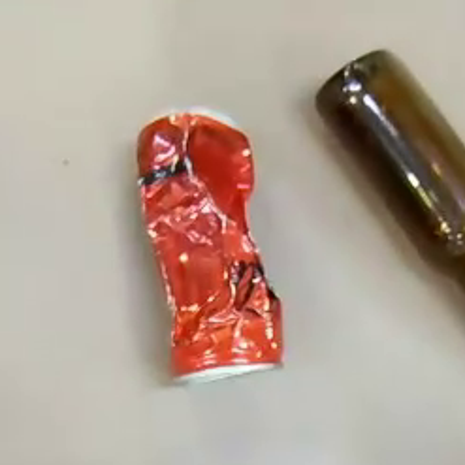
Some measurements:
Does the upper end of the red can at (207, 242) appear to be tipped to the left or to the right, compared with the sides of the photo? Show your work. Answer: Ends: upper (178, 111); lower (234, 374)
Result: Left
